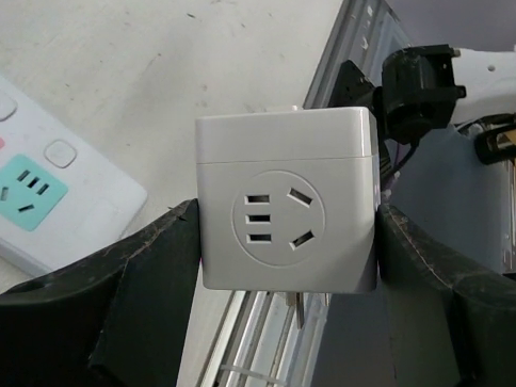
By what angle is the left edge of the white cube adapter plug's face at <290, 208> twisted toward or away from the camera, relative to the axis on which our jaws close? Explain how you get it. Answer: Normal (right, down, forward): (-0.32, 0.10, -0.94)
Line between the fingertips: (0.99, 0.01, -0.12)
Result: Away by 12 degrees.
